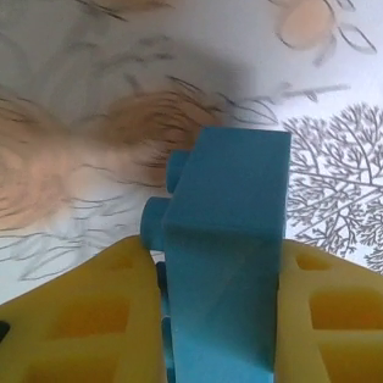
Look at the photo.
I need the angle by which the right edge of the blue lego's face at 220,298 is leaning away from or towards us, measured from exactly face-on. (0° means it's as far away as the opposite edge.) Towards us by 6°
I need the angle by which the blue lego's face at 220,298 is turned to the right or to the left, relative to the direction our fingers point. To the left by 5°
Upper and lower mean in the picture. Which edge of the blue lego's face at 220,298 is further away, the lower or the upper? The lower edge
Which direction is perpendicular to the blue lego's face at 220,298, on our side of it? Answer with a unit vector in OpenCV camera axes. x=-0.12, y=0.57, z=-0.82
